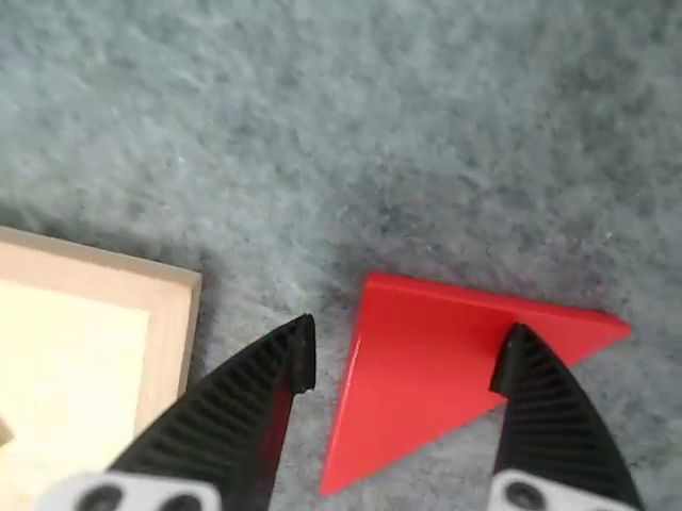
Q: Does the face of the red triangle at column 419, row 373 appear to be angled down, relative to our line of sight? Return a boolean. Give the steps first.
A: Normal (right, down, forward): (-0.03, 0.40, -0.92)
Result: true
